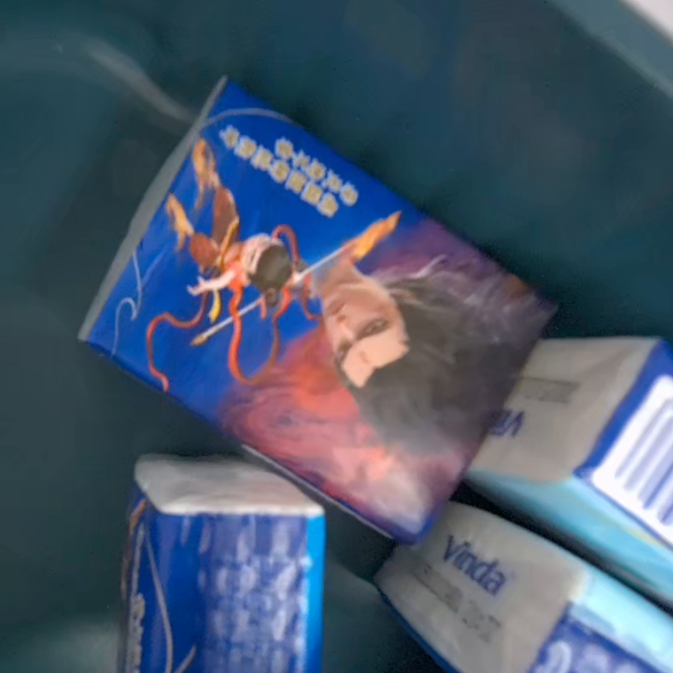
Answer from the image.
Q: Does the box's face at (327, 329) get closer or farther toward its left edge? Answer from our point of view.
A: Closer
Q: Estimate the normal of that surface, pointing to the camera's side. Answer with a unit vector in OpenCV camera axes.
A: x=0.34, y=-0.04, z=-0.94
